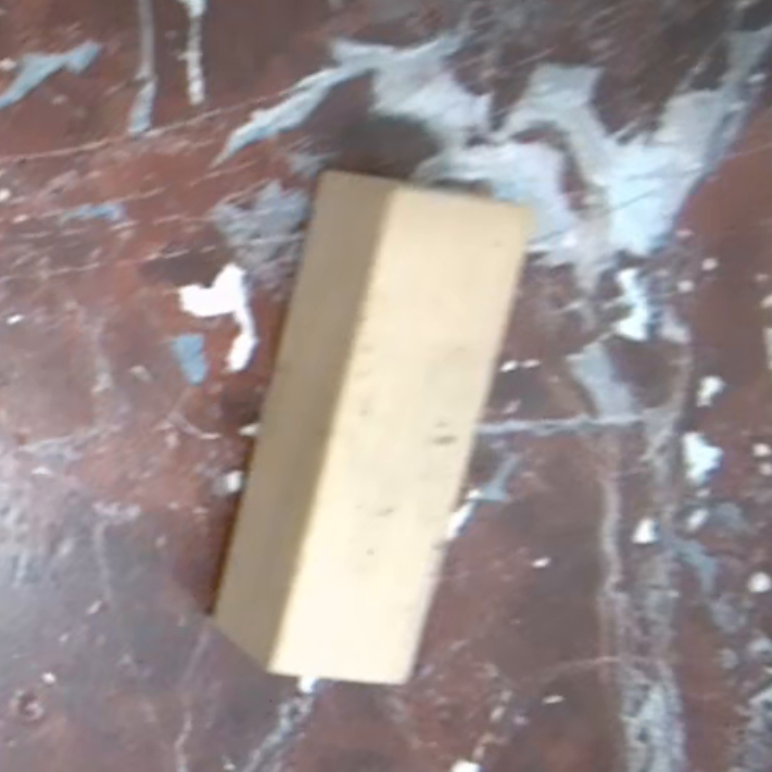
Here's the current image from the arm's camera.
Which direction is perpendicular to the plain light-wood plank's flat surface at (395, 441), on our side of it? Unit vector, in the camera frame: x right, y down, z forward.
(0.65, 0.31, -0.69)

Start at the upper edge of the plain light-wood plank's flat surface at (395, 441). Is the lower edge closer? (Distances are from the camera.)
no

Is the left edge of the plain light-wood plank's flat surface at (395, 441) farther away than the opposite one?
no

